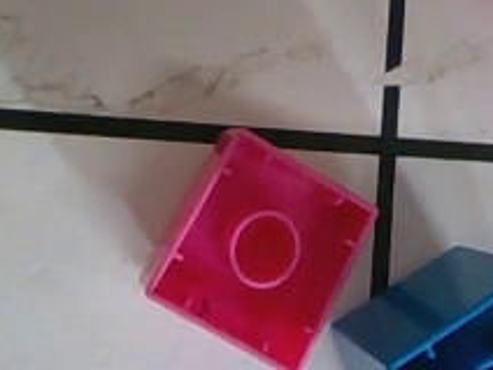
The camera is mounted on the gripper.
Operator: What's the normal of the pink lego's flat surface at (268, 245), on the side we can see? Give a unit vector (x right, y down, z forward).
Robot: x=0.14, y=0.00, z=-0.99
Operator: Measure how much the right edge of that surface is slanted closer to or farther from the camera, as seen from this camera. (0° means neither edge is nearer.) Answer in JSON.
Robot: {"direction": "farther", "degrees": 10}
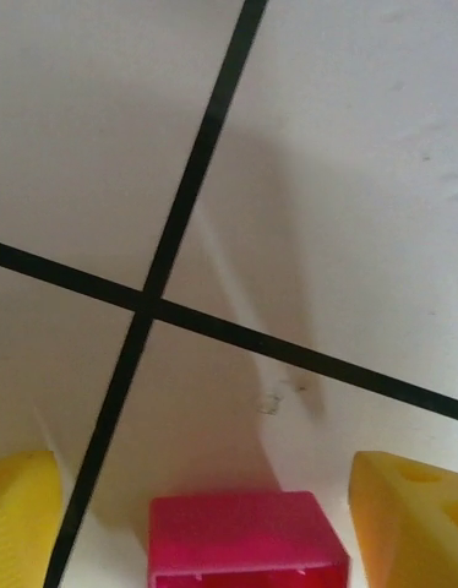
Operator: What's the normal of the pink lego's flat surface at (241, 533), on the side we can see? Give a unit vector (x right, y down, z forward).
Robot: x=-0.02, y=-0.99, z=-0.15
